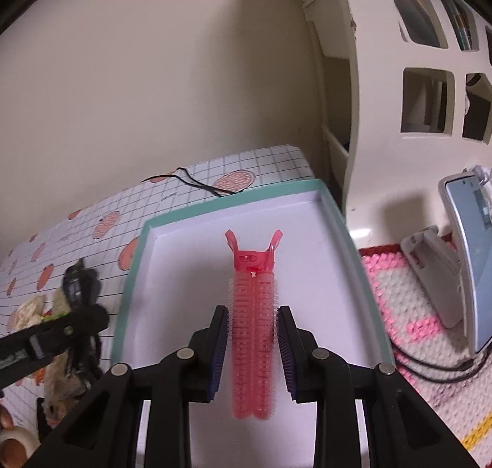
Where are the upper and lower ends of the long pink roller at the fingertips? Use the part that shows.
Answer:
(255, 229) and (250, 418)
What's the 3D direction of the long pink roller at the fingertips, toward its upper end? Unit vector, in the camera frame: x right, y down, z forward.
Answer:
x=0.03, y=-0.94, z=0.33
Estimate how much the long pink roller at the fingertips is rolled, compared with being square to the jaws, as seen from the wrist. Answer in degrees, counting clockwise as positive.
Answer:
2
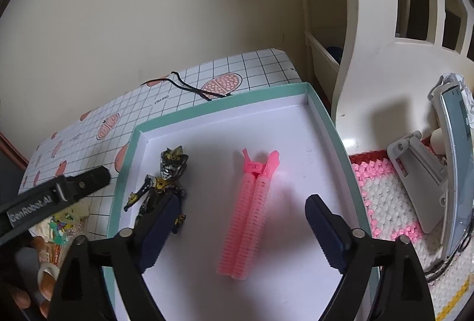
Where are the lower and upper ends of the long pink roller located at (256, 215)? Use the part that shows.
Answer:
(238, 279) and (272, 149)
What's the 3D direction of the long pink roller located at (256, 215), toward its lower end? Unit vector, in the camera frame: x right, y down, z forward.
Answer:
x=-0.28, y=0.86, z=-0.42
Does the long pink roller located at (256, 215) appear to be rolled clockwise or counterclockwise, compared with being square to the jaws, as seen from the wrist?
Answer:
clockwise
